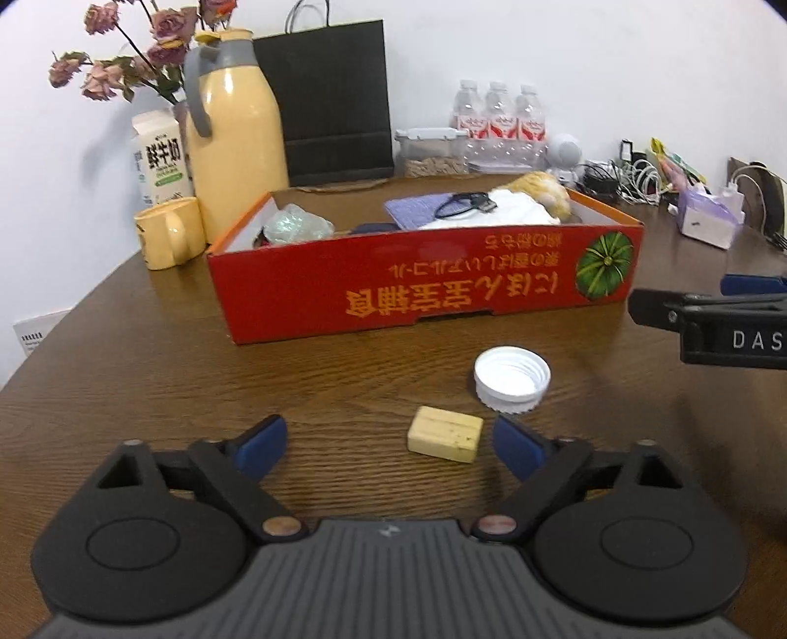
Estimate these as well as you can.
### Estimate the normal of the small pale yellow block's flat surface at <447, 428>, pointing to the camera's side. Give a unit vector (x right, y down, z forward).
(-0.07, -0.85, -0.53)

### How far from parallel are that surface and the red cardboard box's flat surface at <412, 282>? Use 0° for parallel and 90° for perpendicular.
88°.

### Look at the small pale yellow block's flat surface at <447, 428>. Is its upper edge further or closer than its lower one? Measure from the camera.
Further.

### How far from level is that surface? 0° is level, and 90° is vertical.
1°.

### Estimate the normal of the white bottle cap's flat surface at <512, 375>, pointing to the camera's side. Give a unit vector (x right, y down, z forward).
(-0.06, -0.82, -0.57)

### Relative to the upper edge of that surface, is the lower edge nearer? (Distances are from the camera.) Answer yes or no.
Yes.

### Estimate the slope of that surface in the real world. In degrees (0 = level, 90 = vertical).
3°.

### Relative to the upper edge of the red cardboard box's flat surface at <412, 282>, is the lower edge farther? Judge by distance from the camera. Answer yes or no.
Yes.

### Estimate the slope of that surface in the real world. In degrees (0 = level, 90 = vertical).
87°.

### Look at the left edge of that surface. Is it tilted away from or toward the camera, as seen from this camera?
Toward.

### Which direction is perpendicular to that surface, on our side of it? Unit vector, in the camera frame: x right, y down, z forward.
(0.13, 0.55, -0.82)

